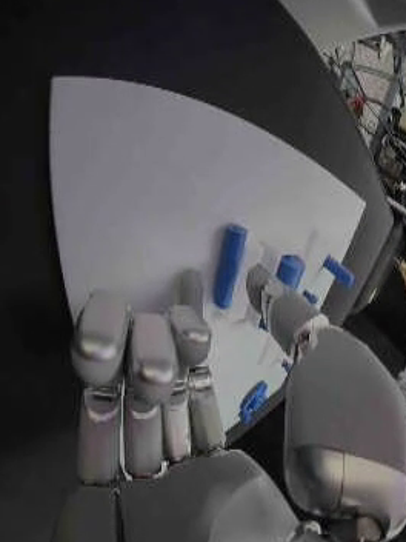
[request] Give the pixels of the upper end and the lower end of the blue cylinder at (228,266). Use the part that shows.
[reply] (238,225) and (219,307)
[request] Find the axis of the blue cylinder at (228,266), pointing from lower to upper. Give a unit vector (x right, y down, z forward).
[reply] [0.17, -0.87, -0.46]
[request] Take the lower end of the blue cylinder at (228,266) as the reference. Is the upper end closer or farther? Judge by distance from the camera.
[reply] closer
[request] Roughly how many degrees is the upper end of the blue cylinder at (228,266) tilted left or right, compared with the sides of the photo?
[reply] right by 12°
